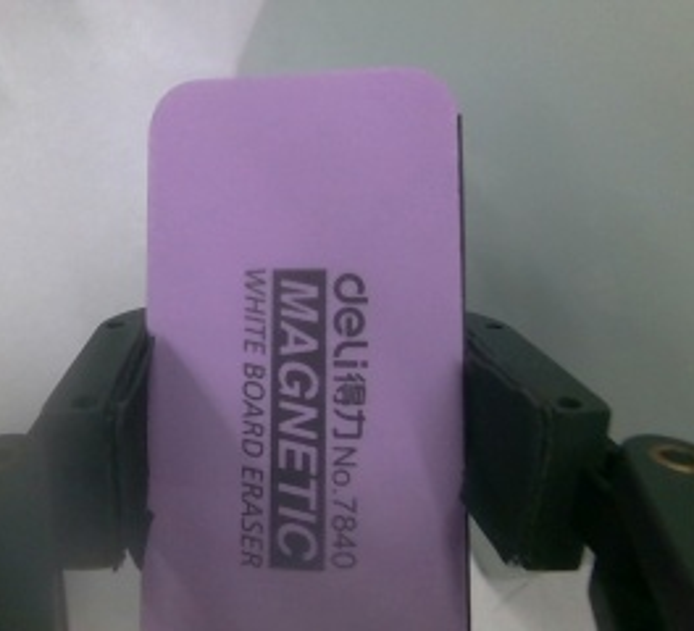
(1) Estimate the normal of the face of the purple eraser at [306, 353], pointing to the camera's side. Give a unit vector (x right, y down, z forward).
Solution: [0.06, -0.12, -0.99]
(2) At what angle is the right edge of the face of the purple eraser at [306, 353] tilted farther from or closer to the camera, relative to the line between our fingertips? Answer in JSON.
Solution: {"direction": "closer", "degrees": 7}
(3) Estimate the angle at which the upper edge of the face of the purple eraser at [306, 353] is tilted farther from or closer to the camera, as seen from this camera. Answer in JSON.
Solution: {"direction": "farther", "degrees": 3}
